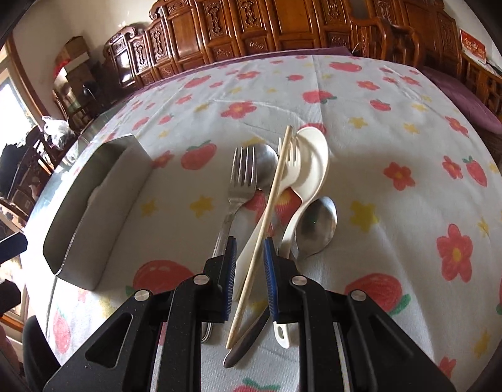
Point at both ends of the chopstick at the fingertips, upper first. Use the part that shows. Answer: (290,125) and (227,348)
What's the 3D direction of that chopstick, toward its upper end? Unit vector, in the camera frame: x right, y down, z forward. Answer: (0.28, -0.88, 0.39)
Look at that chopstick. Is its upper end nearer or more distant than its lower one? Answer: More distant.
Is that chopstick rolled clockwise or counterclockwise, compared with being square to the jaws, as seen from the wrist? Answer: Clockwise.
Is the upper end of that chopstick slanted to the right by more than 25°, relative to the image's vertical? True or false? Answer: False.
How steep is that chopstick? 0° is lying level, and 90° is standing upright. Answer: 8°.
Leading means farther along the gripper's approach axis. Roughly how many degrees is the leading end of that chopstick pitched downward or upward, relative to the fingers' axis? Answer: Upward by 52°.
